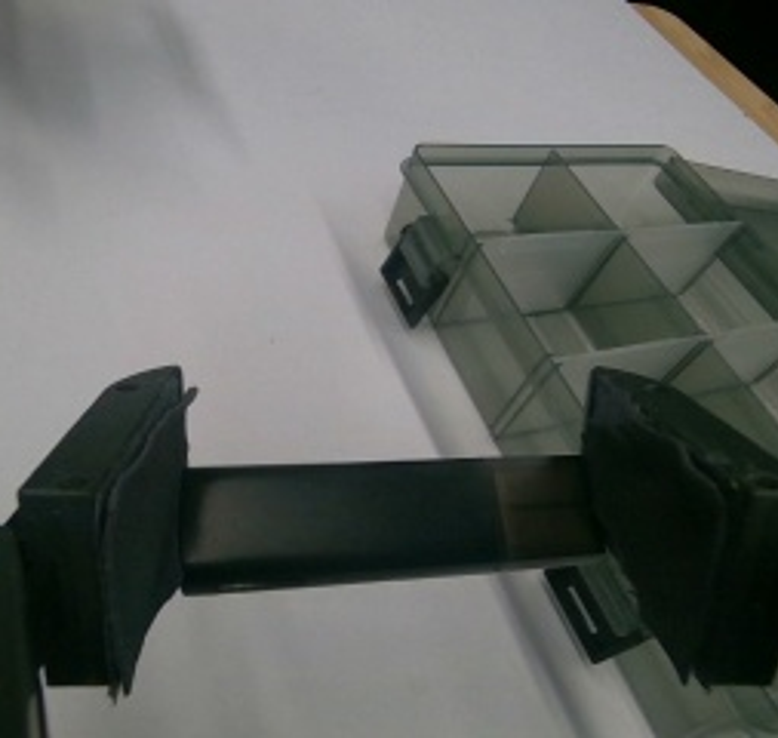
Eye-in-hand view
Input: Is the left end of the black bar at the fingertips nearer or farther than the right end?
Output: Nearer
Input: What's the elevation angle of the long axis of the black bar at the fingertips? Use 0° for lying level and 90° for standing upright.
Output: 11 degrees
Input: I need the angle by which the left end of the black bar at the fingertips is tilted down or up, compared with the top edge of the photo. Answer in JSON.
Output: {"direction": "down", "degrees": 4}
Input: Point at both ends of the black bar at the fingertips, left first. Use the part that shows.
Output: (182, 535) and (597, 509)
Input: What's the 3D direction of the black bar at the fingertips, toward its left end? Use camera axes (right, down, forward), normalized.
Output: x=-0.98, y=0.04, z=-0.18
